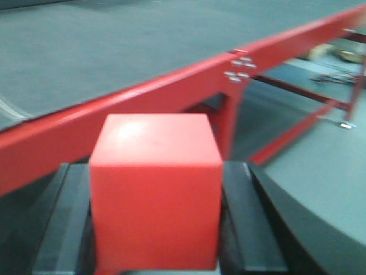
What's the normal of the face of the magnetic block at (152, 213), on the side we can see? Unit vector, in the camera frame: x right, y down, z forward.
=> x=0.10, y=0.54, z=-0.83
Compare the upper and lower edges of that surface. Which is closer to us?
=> the upper edge
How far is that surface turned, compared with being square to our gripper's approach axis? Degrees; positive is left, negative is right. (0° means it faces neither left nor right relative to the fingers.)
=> -1
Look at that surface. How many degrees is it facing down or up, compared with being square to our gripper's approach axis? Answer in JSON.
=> {"direction": "down", "degrees": 4}
